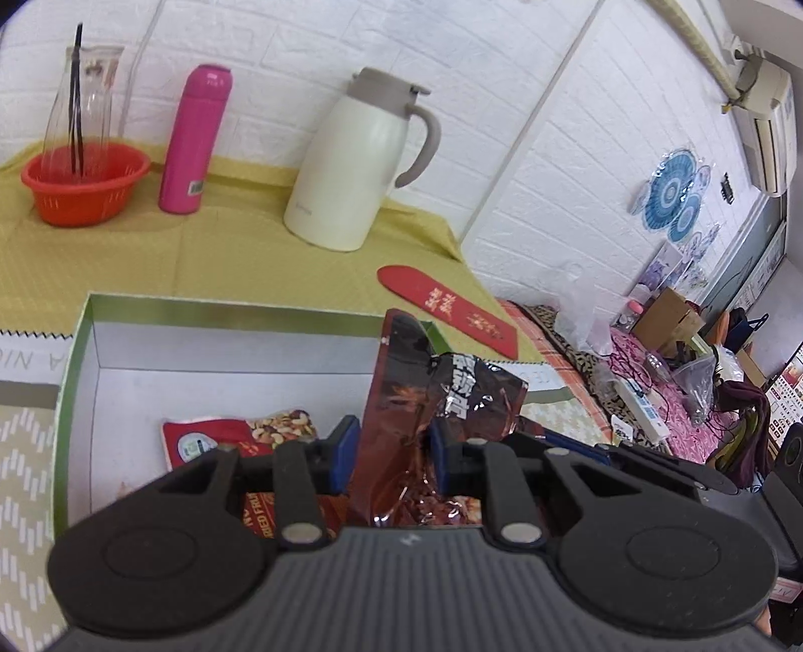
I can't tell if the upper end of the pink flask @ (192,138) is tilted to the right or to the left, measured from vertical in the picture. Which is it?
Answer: to the right
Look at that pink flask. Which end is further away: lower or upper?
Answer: the lower end
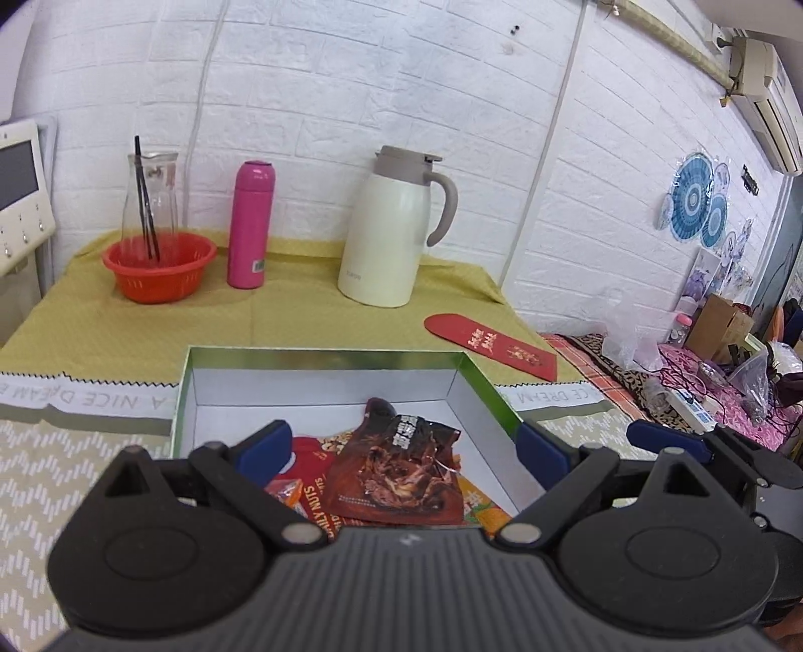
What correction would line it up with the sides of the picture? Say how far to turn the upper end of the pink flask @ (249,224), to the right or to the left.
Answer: turn it 5 degrees to the left
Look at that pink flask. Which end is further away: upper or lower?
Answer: the lower end
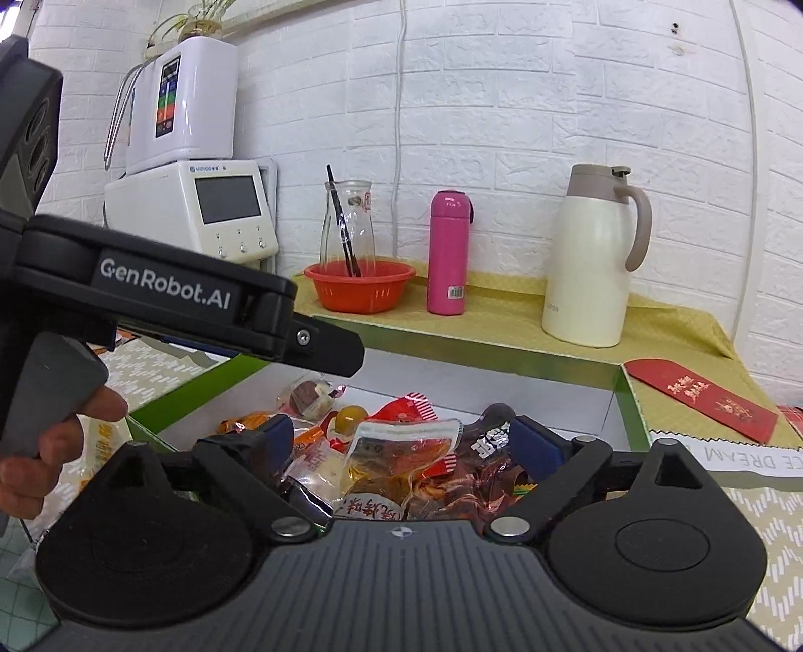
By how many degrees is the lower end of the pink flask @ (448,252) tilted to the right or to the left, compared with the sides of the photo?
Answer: 5 degrees to the left
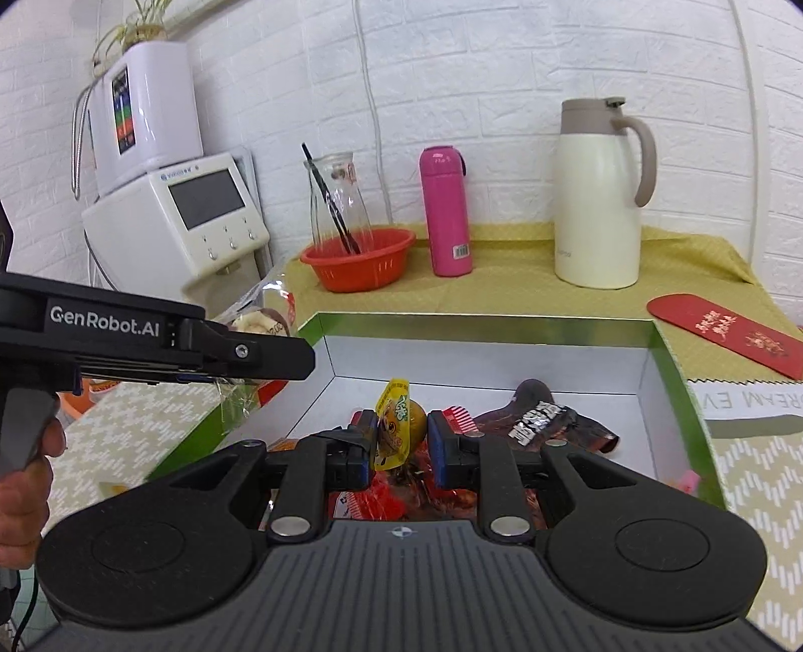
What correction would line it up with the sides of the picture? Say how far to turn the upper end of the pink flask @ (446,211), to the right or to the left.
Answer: turn it 6 degrees to the right
